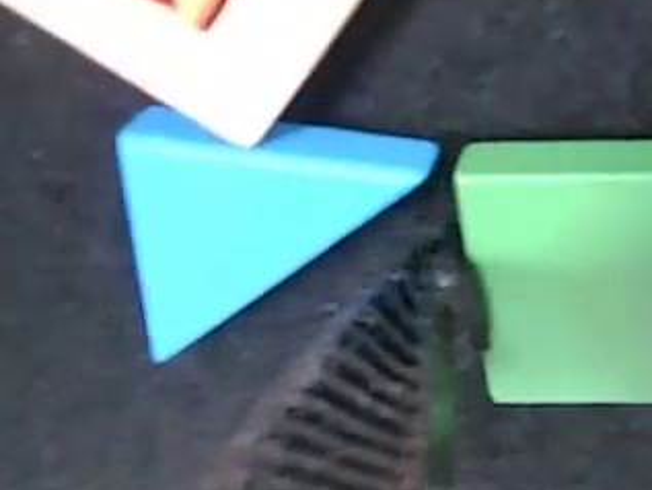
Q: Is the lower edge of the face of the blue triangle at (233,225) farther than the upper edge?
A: Yes.
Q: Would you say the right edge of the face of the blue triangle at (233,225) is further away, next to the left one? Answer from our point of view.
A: No.
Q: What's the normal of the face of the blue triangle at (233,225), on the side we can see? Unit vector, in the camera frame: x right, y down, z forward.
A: [-0.29, 0.58, -0.76]
